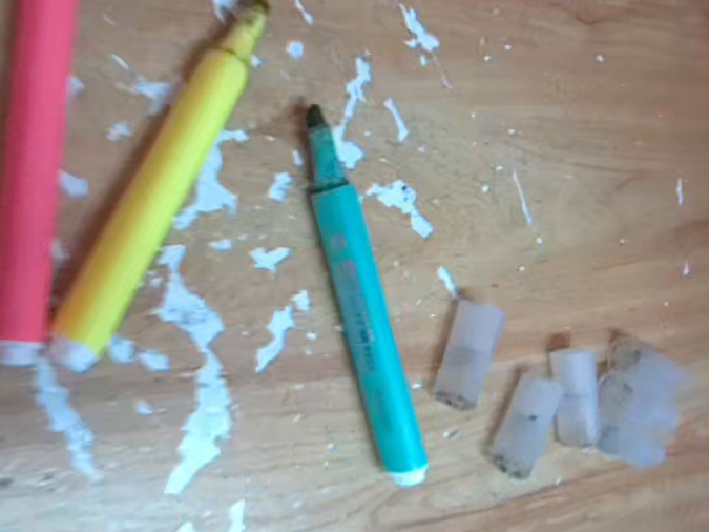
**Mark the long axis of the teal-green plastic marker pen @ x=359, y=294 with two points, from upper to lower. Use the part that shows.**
x=310, y=107 and x=410, y=485

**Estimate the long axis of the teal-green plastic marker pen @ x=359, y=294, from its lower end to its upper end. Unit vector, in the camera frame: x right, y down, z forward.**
x=-0.27, y=-0.95, z=-0.14

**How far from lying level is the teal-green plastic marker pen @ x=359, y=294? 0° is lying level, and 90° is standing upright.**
1°

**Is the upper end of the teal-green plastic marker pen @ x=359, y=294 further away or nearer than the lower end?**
nearer

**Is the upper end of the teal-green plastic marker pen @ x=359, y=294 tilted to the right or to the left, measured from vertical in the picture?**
left

